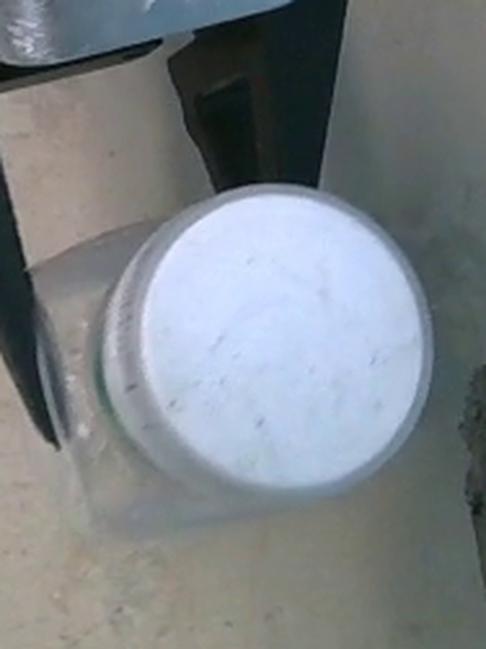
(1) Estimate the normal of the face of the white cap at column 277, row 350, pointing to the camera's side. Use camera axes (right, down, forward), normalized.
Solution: (0.20, -0.07, -0.98)
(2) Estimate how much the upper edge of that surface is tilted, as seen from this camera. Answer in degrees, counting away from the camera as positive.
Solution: 3
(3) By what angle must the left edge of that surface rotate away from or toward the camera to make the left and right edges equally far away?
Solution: Turn it away from the camera by 13°
